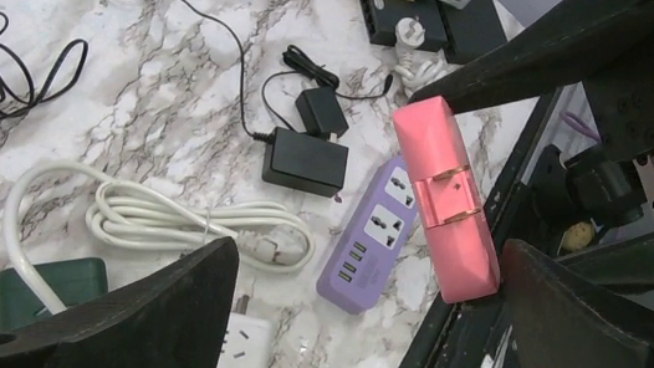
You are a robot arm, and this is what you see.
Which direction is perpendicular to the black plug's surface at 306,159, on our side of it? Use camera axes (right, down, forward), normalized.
[0.38, -0.30, -0.88]
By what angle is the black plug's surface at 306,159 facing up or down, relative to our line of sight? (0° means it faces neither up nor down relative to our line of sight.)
21 degrees up
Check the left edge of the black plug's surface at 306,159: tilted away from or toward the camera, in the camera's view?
toward the camera
